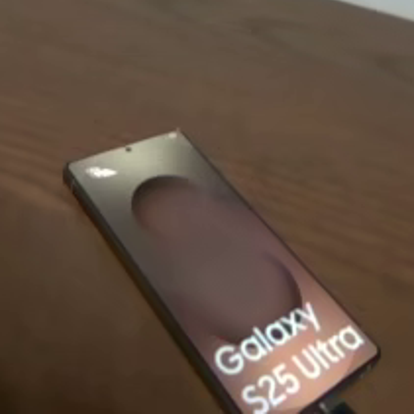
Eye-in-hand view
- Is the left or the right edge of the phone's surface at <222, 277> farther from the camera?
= Right
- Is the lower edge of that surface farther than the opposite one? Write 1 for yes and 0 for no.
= 0
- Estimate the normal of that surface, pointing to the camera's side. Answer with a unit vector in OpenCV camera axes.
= [0.24, -0.67, -0.70]
